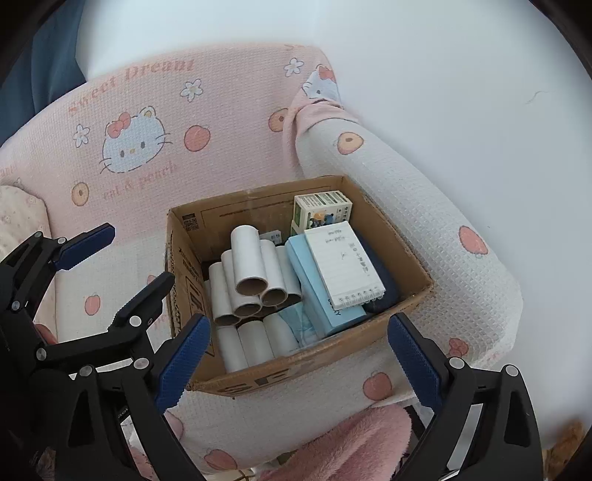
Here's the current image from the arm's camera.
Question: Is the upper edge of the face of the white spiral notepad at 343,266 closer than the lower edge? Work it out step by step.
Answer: Normal (right, down, forward): (-0.03, -0.65, -0.76)
Result: no

